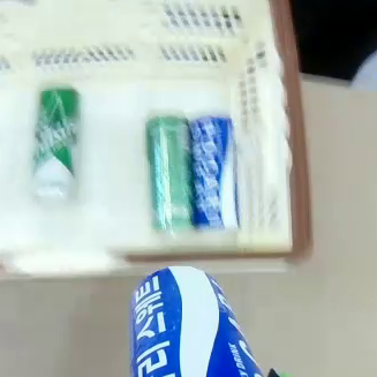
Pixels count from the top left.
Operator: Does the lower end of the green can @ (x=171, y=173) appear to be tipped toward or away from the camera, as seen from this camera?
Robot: Toward the camera.
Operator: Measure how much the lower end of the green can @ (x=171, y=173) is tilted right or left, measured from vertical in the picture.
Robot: Right by 3 deg.
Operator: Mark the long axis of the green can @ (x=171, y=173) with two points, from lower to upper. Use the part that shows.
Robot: (x=174, y=230) and (x=168, y=115)
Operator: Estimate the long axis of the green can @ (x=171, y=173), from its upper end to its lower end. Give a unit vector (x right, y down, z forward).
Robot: (0.05, 0.98, -0.19)
